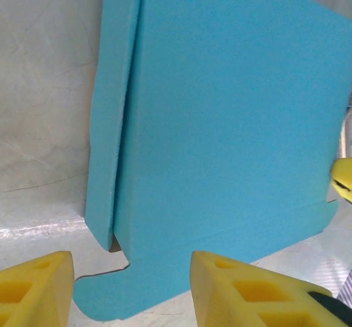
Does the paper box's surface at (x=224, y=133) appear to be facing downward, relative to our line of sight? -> yes
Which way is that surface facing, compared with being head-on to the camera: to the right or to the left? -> to the right
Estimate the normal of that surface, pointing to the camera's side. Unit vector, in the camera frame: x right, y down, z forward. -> [0.65, 0.21, -0.73]
